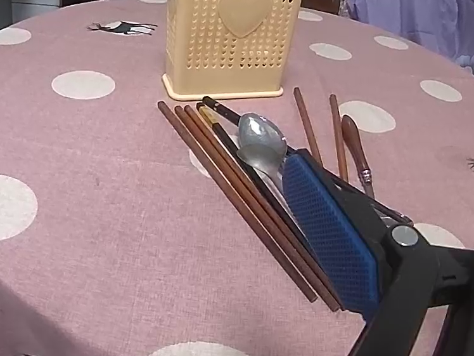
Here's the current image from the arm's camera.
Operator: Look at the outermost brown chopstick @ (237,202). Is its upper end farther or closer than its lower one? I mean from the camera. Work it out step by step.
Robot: Ends: upper (160,101); lower (314,300)
Axis, lower to upper (right, down, forward): x=-0.51, y=-0.62, z=0.59
Result: Farther
